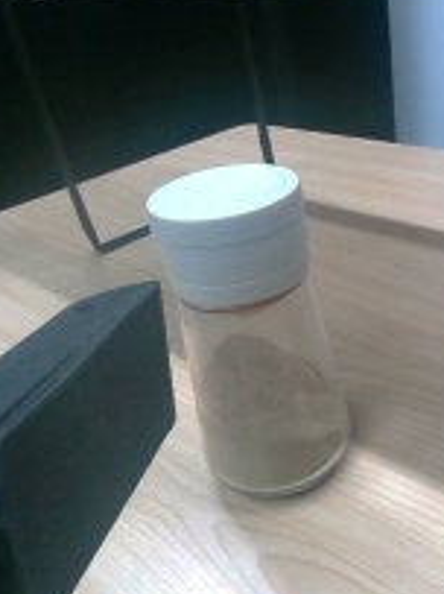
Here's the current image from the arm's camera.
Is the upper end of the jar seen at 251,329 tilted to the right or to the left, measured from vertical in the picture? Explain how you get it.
Ends: upper 218,167; lower 285,495
Result: To the left.
